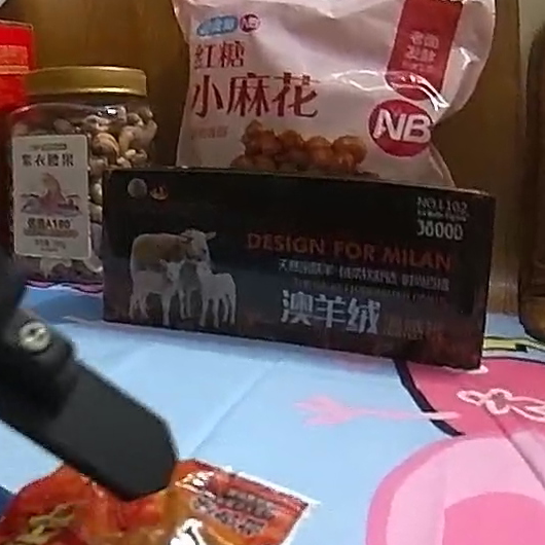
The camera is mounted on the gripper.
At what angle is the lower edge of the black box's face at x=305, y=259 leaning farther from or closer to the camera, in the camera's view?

6° farther

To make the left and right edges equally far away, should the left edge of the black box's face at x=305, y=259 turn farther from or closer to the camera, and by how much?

turn it 12° closer to the camera

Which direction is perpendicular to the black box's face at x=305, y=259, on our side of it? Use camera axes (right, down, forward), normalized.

(-0.25, 0.12, -0.96)

